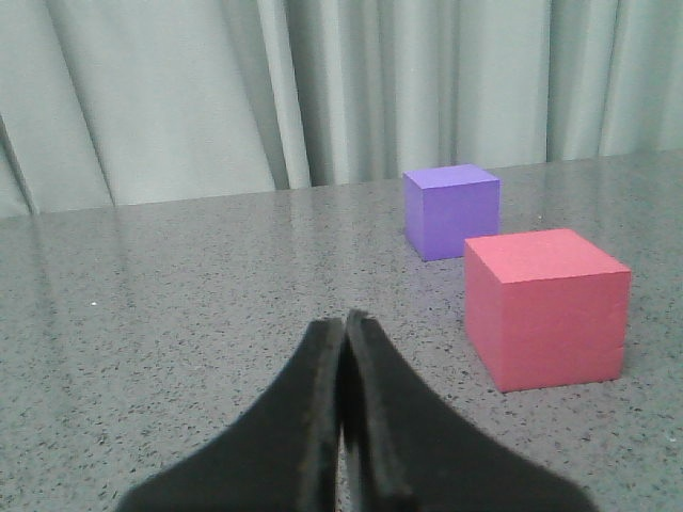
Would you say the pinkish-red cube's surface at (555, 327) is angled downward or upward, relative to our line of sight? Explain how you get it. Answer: Normal (right, down, forward): [0.03, 0.38, -0.92]
Result: downward
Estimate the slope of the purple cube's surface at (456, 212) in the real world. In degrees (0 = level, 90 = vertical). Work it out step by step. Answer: Normal (right, down, forward): [0.12, 0.38, -0.92]
Up: [-0.08, -0.92, -0.38]
Result: 90°
